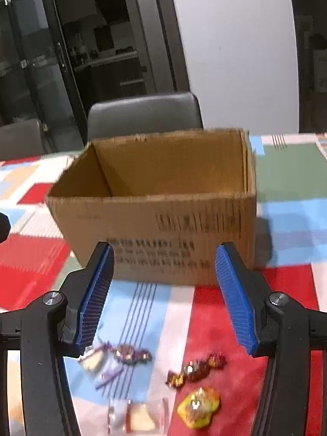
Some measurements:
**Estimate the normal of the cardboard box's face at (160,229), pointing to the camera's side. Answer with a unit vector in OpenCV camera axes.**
(-0.21, 0.68, -0.70)

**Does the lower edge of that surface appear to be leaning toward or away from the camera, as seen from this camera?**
Away.

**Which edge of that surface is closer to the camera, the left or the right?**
Right.

